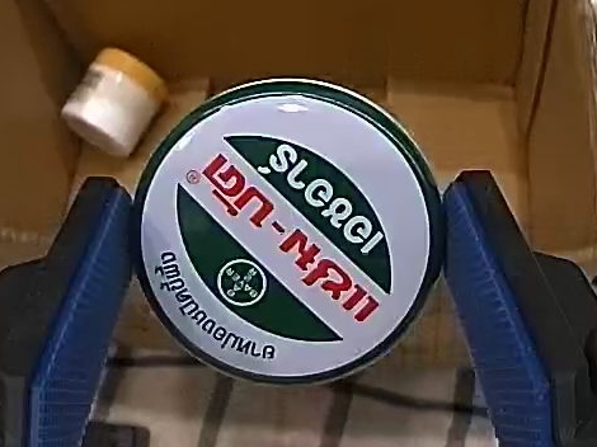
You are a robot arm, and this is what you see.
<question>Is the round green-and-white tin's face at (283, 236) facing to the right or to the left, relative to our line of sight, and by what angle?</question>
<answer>5° to the left</answer>
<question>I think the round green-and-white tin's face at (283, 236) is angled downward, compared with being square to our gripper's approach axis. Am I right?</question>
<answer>nope</answer>
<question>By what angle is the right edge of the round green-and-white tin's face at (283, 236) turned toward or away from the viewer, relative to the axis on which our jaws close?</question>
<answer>5° toward the viewer</answer>
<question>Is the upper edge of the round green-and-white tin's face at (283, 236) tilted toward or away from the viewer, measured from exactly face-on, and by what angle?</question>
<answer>15° toward the viewer</answer>
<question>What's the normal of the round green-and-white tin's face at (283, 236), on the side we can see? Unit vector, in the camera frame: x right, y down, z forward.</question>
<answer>(-0.06, 0.24, -0.97)</answer>
